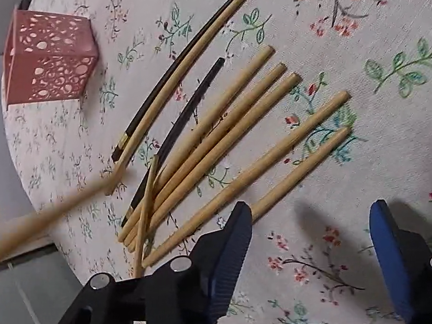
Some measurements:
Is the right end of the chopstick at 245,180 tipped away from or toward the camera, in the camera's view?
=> Toward.
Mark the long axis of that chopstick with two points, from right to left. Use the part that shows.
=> 348,93 and 144,267
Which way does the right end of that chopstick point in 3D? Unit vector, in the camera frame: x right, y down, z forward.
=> (0.55, -0.55, -0.63)
